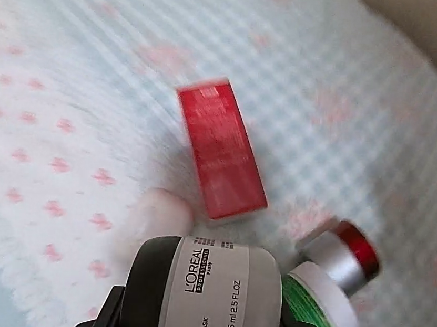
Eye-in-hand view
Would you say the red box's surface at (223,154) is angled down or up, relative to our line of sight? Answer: Up.
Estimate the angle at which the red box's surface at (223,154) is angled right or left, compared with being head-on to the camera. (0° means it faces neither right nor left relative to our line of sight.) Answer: 6 degrees right.
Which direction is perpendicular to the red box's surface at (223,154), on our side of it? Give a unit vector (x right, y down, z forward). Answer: (0.08, -0.32, -0.95)
